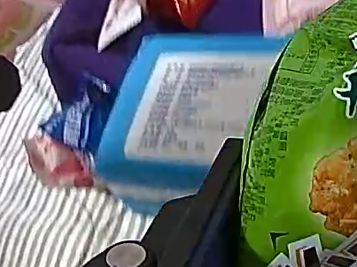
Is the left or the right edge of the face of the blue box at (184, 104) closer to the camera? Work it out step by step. Normal (right, down, forward): x=-0.42, y=-0.52, z=-0.74
Result: The right edge
